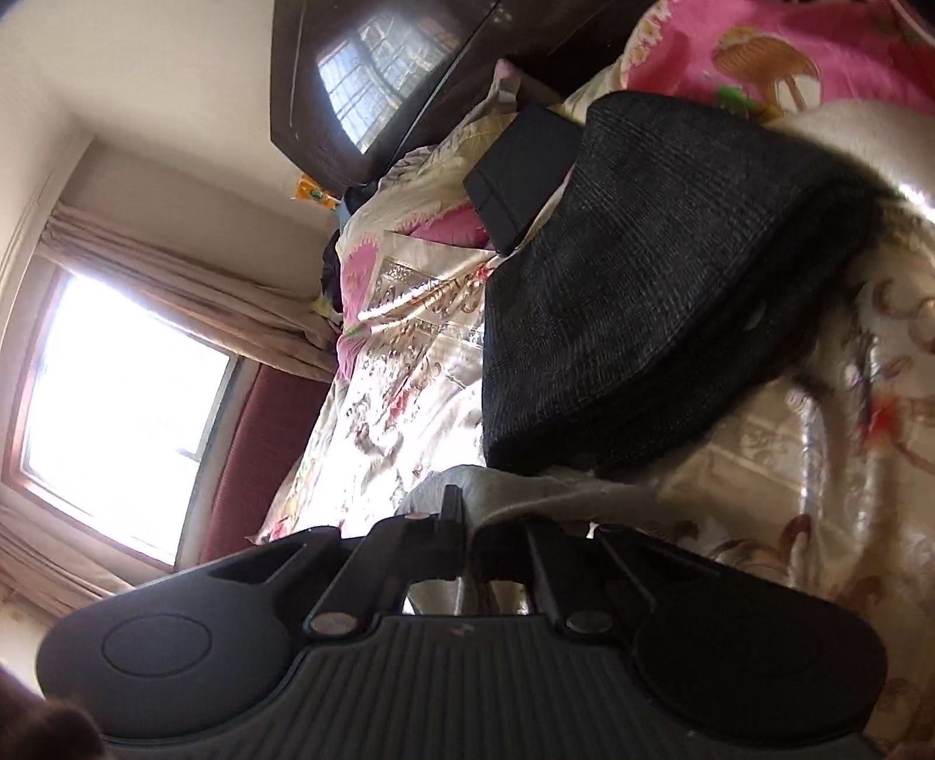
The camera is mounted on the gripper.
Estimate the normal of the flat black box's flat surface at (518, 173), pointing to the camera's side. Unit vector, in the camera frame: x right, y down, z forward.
x=-0.77, y=-0.35, z=-0.53
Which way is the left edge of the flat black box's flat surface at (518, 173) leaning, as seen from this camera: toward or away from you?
Away from me.
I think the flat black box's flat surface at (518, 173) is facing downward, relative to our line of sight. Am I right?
No.
